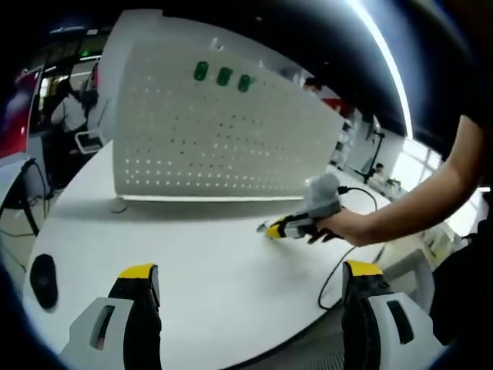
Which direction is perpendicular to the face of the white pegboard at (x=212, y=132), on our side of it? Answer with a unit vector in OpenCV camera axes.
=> (0.44, 0.48, -0.76)
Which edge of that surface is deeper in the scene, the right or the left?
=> right
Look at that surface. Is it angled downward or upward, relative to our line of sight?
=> down
